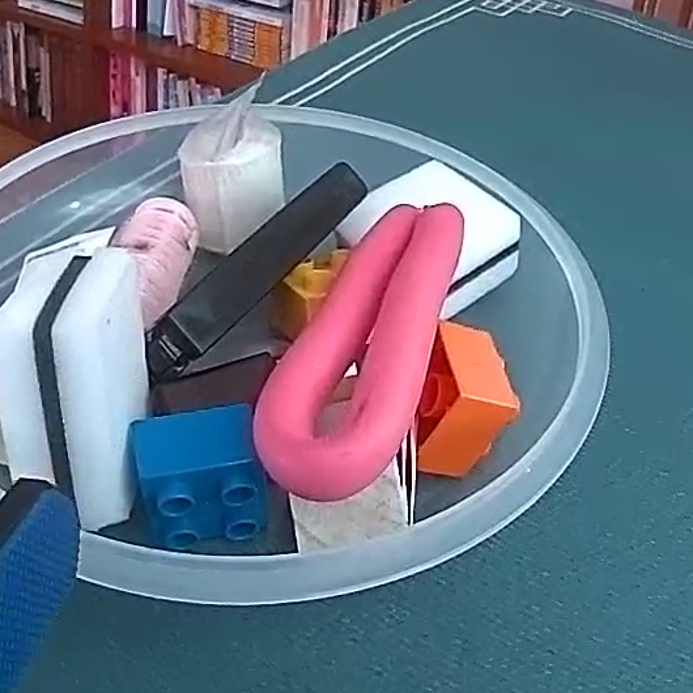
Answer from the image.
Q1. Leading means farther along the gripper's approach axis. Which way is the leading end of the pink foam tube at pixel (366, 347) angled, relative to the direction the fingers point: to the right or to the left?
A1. Right

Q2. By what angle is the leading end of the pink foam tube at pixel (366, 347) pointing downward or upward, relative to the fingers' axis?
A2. 26 degrees up

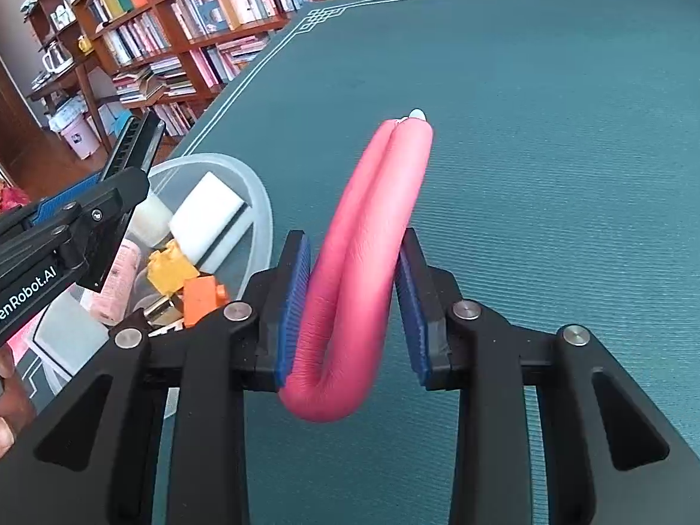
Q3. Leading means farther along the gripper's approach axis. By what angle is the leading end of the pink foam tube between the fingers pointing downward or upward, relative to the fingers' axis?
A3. 46 degrees up

